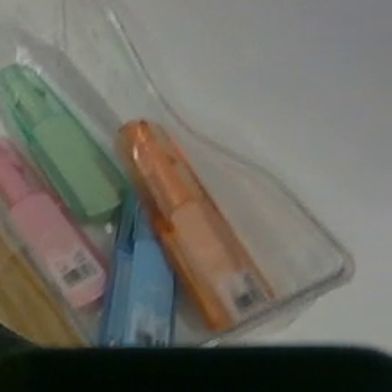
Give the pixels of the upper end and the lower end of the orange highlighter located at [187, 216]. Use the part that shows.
[132, 120] and [247, 321]
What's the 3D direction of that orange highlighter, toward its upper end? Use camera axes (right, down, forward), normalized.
(-0.45, -0.89, 0.10)
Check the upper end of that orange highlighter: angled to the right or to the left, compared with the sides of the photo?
To the left.
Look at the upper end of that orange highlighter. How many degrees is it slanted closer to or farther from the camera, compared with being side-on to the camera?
Farther from the camera by 5 degrees.
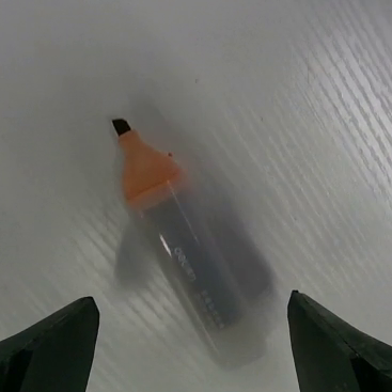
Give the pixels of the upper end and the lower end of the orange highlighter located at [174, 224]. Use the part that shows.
[118, 117] and [228, 326]
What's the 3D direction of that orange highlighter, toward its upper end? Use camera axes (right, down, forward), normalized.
(-0.44, -0.87, -0.22)
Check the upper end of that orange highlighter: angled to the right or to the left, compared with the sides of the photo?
To the left.
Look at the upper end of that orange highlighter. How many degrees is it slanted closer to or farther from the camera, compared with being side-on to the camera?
Closer to the camera by 16 degrees.
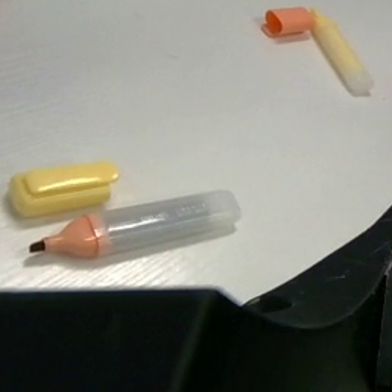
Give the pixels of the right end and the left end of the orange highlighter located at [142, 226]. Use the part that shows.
[239, 206] and [29, 250]
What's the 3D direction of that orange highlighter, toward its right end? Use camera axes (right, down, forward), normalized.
(0.89, -0.16, 0.43)
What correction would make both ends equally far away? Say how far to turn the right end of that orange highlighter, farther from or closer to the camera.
Turn it closer to the camera by 21 degrees.
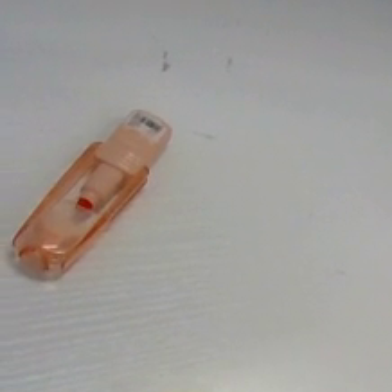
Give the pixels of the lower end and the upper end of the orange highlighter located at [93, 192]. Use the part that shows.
[24, 268] and [159, 118]
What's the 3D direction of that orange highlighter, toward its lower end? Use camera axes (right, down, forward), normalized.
(-0.43, 0.59, -0.68)
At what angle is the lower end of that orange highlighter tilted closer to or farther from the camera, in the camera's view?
Closer to the camera by 40 degrees.
